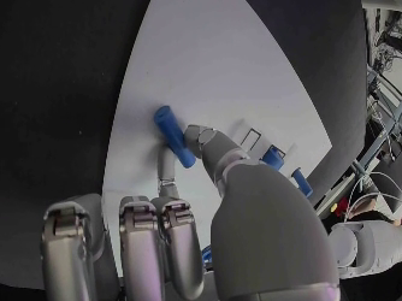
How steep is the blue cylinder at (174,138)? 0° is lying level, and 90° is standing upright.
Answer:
3°
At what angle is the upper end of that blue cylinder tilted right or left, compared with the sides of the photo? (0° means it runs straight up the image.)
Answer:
27° left
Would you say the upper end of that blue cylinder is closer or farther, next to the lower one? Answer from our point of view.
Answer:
Closer
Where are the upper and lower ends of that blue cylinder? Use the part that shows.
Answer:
(160,108) and (189,167)
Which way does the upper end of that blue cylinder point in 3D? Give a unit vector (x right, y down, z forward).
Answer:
[-0.33, -0.66, -0.67]
